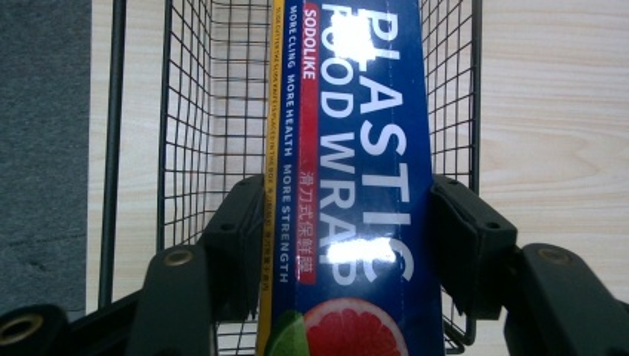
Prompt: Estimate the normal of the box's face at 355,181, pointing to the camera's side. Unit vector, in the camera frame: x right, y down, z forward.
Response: x=0.15, y=-0.26, z=-0.95

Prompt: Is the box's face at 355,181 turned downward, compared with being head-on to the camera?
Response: no

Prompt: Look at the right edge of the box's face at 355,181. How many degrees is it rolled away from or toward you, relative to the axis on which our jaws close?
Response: away from me by 8°

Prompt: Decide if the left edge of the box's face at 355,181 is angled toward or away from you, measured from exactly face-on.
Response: toward me

